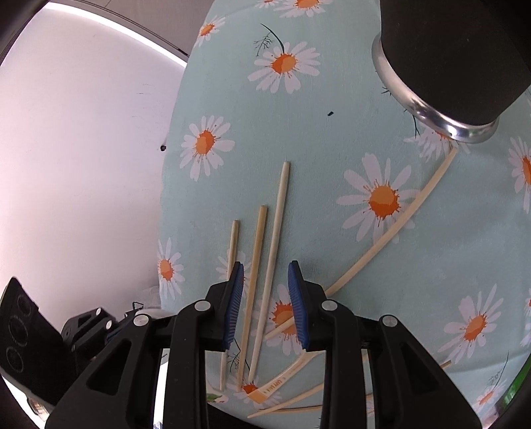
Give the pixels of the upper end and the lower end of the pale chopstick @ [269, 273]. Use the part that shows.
[286, 161] and [250, 381]
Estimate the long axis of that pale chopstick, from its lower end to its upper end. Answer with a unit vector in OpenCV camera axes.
[0.14, -0.99, -0.06]
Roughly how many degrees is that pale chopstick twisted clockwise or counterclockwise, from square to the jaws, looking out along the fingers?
CW by 8°.
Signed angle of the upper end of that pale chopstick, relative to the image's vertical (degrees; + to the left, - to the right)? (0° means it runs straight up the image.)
-9
